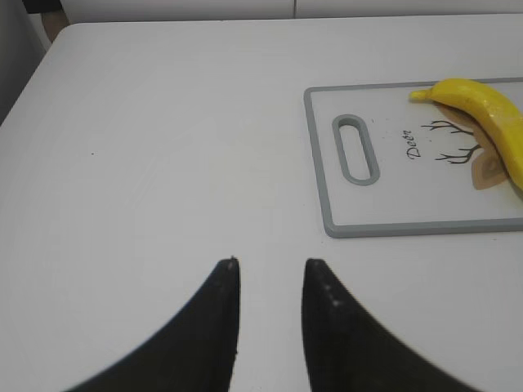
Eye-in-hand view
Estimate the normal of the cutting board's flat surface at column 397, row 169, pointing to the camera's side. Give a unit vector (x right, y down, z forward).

(-0.04, -0.61, -0.79)

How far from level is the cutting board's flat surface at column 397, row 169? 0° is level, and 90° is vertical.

0 degrees

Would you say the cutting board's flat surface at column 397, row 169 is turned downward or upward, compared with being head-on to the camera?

Upward

